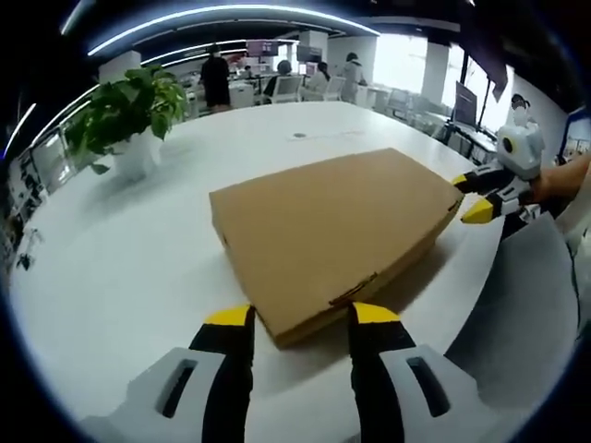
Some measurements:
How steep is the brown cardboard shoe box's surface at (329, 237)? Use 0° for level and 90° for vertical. 1°
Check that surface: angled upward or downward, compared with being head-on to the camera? upward
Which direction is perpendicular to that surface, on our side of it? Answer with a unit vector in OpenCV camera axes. [0.01, -0.72, -0.70]
